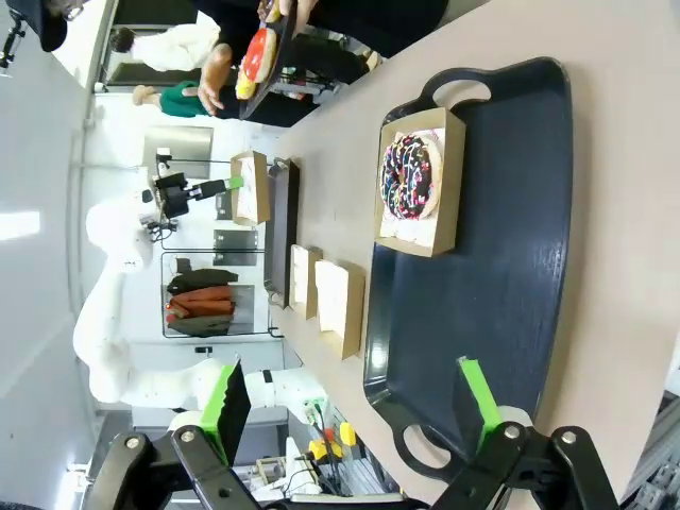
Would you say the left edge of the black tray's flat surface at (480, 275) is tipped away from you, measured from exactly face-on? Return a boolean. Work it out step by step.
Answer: Normal (right, down, forward): x=-0.93, y=-0.01, z=-0.38
Result: true
